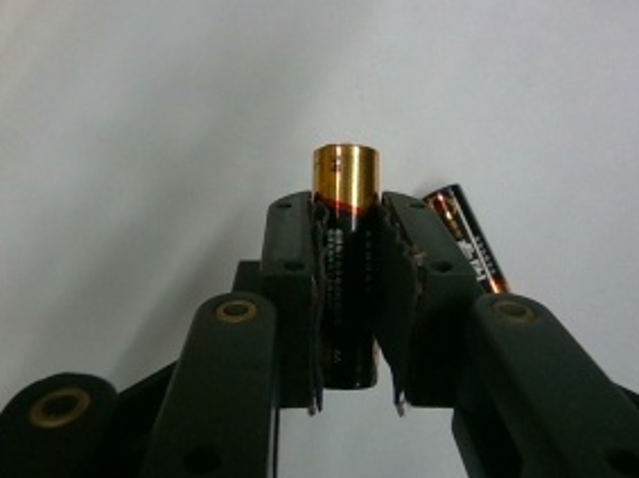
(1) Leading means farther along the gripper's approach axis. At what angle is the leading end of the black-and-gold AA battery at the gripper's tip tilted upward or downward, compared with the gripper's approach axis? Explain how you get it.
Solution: Ends: upper 349,145; lower 346,388
Axis, lower to upper (right, down, forward): x=0.01, y=-1.00, z=-0.05
Fingers: x=-0.04, y=-0.34, z=0.94
Result: 73 degrees up
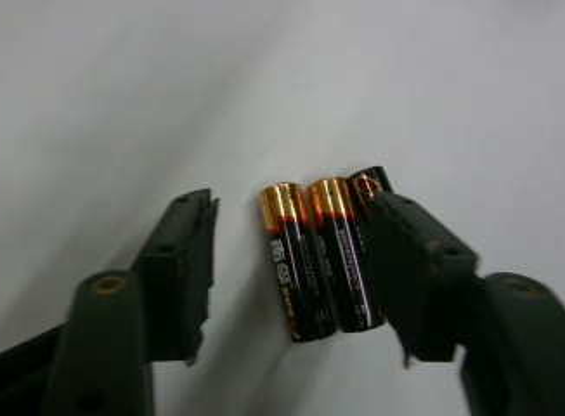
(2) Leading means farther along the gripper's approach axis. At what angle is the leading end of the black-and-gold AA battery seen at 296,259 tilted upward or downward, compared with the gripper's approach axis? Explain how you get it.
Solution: Ends: upper 277,184; lower 315,339
Axis, lower to upper (right, down, forward): x=-0.23, y=-0.95, z=0.20
Fingers: x=-0.07, y=-0.30, z=0.95
Result: 60 degrees up
